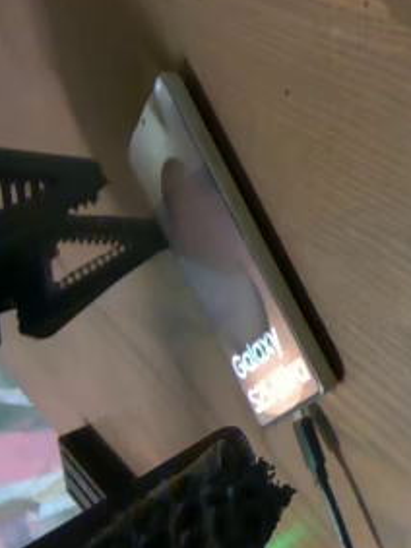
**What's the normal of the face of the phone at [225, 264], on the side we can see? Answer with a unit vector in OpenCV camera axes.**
[-0.87, 0.28, -0.40]

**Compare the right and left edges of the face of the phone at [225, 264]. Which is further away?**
left

